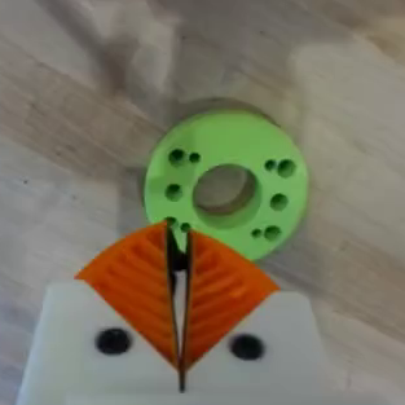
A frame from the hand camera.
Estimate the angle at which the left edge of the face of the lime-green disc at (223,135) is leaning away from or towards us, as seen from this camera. Towards by 8°.
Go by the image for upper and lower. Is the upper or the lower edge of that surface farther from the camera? Lower.
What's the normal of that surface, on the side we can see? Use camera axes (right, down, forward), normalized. (0.10, 0.42, -0.90)
